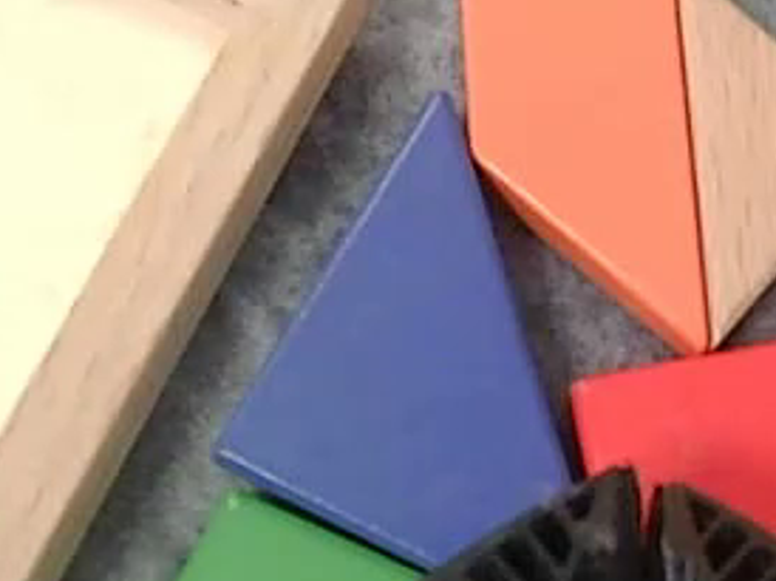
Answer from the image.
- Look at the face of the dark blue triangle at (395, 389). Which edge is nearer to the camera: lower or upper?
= lower
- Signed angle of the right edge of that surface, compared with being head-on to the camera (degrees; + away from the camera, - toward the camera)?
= -2
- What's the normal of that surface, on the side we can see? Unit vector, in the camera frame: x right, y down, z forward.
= [-0.04, -0.25, -0.97]
